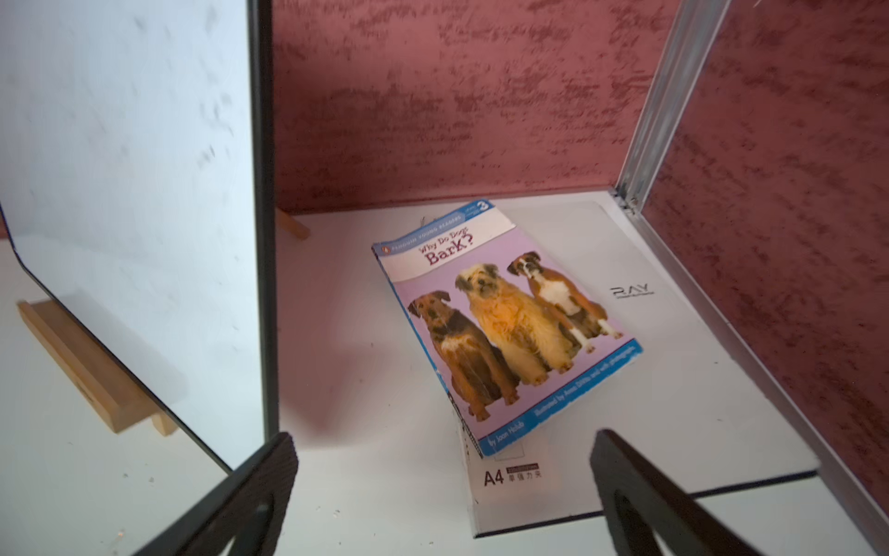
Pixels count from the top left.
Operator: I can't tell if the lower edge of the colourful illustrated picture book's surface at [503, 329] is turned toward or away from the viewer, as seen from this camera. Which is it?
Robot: toward the viewer
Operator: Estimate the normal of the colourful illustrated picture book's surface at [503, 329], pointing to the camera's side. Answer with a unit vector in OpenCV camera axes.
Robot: x=-0.10, y=-0.67, z=-0.74
